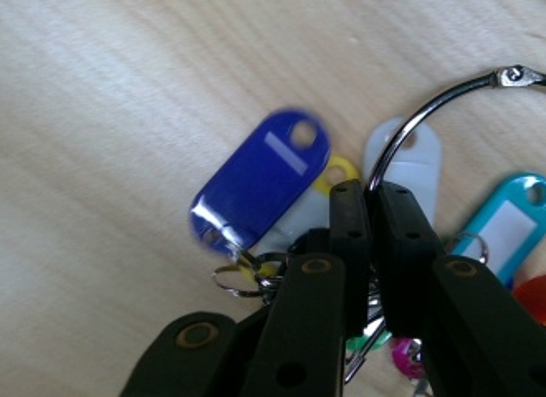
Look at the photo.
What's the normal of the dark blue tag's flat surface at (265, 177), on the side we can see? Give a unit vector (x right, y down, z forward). (-0.07, 0.30, -0.95)
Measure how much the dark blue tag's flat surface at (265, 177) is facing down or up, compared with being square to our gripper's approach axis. 0°.
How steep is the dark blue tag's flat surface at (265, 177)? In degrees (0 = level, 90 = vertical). 1°.
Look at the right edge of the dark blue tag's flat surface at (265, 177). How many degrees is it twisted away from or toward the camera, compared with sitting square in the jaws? Away by 6°.
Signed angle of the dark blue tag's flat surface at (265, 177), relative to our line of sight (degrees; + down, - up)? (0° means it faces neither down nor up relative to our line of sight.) 14
